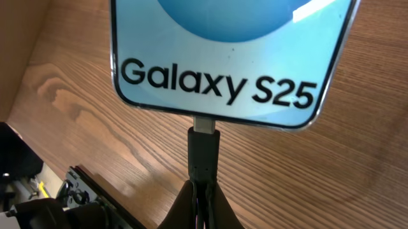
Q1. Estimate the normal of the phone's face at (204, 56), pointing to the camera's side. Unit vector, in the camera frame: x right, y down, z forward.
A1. x=-0.09, y=0.37, z=-0.92

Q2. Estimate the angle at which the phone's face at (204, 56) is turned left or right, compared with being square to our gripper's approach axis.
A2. 5° left

